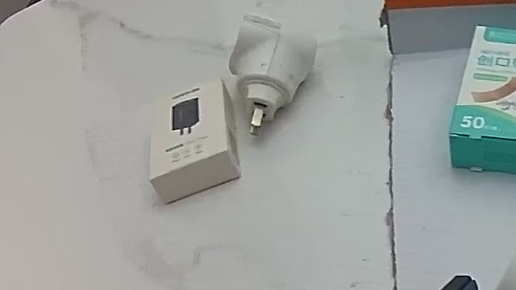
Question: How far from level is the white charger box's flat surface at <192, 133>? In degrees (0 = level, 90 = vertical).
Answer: 1°.

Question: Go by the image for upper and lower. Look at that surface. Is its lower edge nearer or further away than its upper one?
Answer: Nearer.

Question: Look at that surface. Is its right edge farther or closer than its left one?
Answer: Closer.

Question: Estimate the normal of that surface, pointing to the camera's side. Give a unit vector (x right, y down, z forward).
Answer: (-0.31, -0.65, -0.69)

